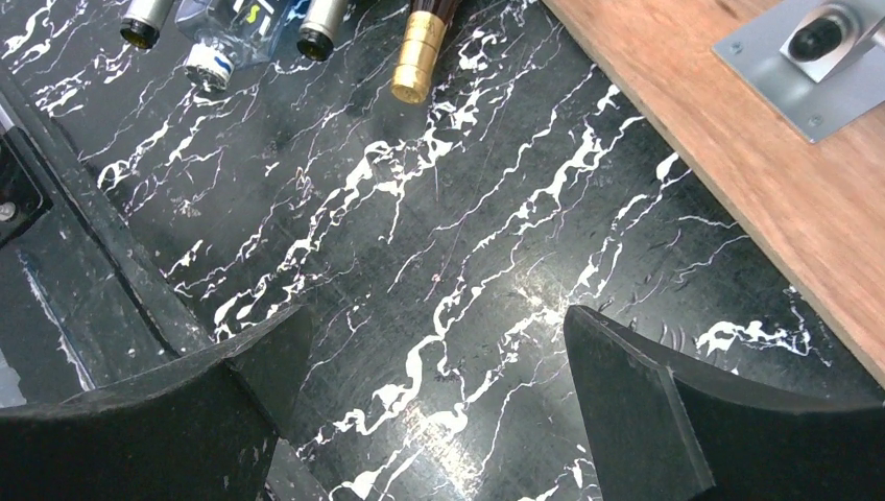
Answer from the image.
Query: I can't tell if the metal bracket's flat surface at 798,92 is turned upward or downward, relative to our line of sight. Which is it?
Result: upward
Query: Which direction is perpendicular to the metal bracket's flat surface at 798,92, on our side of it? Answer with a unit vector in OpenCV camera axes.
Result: [-0.22, -0.28, -0.93]
